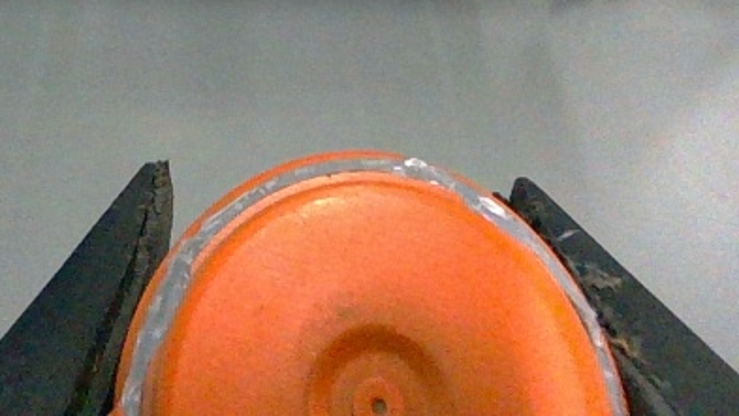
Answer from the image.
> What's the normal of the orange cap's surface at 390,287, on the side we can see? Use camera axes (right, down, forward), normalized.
x=0.10, y=-0.33, z=-0.94
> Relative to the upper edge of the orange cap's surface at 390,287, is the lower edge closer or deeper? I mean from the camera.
Closer.
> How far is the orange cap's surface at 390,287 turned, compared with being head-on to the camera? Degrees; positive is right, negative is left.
7
